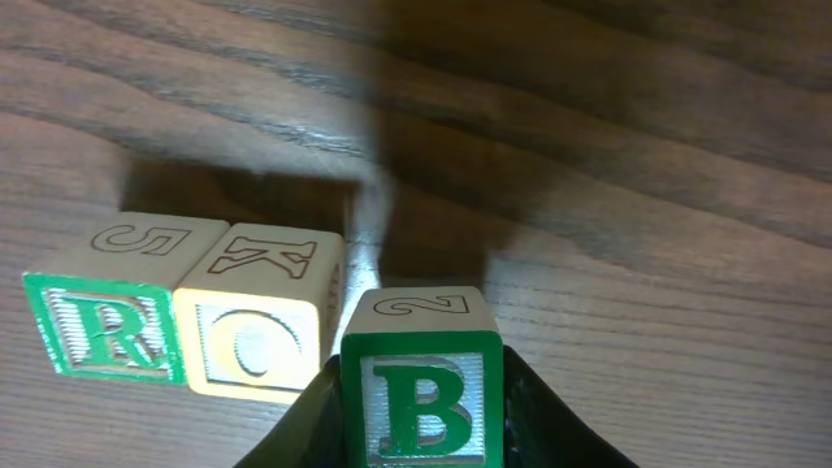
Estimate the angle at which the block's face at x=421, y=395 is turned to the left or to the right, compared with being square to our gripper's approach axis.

Right by 1°.

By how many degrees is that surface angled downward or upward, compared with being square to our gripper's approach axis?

Up by 19°.

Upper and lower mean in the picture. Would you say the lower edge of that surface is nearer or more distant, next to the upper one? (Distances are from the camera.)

More distant.

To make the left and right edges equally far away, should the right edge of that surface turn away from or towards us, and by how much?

Turn it towards us by 2°.

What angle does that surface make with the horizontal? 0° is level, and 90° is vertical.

21°.

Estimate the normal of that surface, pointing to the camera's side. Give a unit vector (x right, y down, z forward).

[0.02, 0.10, -1.00]

